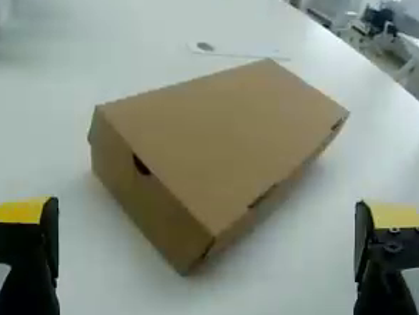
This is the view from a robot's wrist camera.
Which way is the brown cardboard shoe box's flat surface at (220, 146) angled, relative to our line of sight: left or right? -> right
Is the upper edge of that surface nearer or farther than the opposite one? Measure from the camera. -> farther
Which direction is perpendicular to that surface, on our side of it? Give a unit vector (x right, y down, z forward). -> [0.29, -0.66, -0.69]
